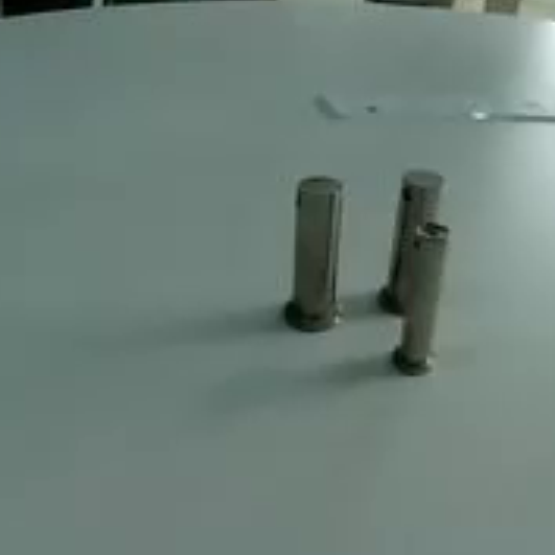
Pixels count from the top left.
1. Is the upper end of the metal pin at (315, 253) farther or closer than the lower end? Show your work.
Ends: upper (321, 176); lower (312, 331)
Axis, lower to upper (right, down, forward): [0.01, -0.86, -0.52]
Result: closer
